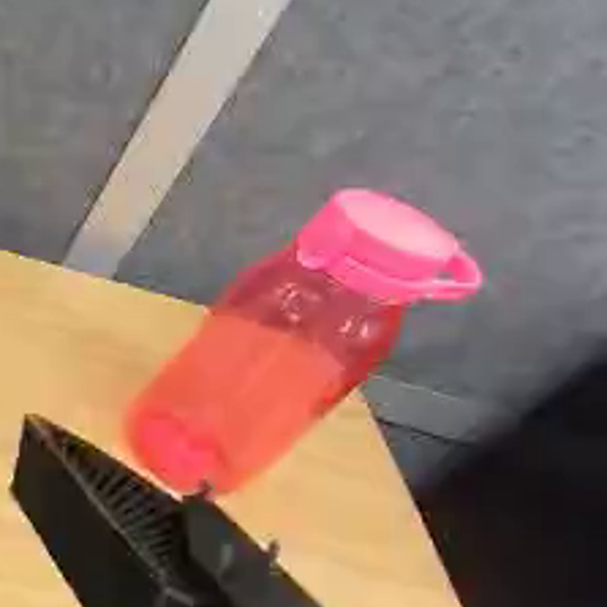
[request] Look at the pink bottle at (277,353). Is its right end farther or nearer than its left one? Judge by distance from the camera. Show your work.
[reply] Ends: right (419,211); left (153,473)
Axis, left to right (right, down, forward): [0.56, -0.72, -0.40]
Result: nearer
